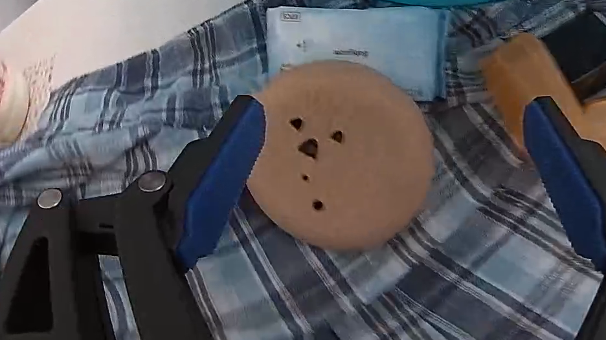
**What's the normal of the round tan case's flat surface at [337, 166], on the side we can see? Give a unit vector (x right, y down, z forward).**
x=-0.21, y=0.19, z=-0.96

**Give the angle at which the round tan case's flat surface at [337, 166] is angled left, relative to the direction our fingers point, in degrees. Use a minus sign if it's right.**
0

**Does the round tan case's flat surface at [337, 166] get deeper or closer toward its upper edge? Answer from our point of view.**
closer

